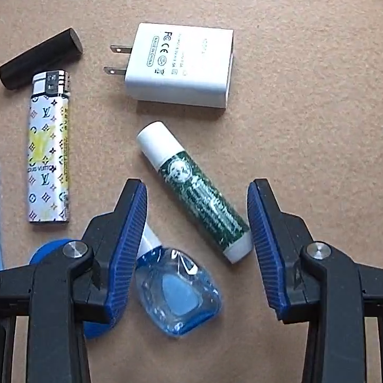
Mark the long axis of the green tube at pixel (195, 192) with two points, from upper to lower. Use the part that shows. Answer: (145, 127) and (247, 255)
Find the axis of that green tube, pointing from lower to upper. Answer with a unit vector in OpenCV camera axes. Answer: (-0.61, -0.78, 0.16)
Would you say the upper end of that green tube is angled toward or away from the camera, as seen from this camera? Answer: Away.
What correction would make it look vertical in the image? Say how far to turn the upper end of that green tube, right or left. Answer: Turn it right by 38°.
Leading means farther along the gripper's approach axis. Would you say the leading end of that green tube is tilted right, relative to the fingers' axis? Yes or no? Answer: No.
